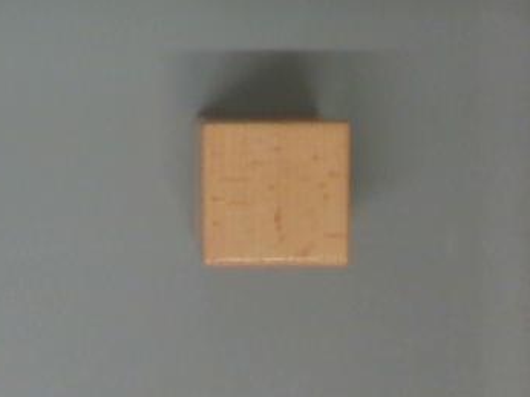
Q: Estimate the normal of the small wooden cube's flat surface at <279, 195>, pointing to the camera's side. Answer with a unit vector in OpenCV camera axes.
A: [0.16, 0.13, -0.98]
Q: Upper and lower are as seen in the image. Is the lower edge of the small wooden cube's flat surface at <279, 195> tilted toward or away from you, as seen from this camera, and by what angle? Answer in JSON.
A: {"direction": "away", "degrees": 8}
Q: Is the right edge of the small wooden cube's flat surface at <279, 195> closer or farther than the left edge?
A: Farther.
